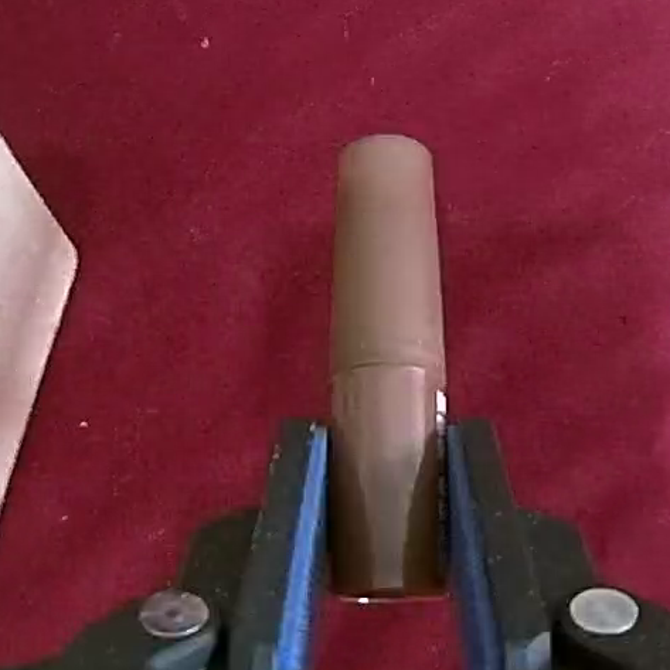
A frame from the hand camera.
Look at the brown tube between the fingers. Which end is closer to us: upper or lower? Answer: The lower end.
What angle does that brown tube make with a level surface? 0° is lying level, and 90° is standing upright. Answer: 5 deg.
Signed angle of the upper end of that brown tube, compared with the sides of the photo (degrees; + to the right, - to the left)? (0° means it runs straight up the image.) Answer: 1
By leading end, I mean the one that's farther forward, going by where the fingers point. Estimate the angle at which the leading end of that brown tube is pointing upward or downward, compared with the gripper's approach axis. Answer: 42 deg upward.
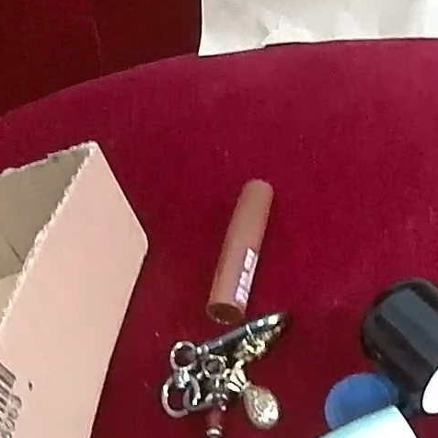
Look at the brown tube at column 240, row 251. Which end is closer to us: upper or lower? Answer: The lower end.
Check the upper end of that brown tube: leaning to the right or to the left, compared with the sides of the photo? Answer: To the right.
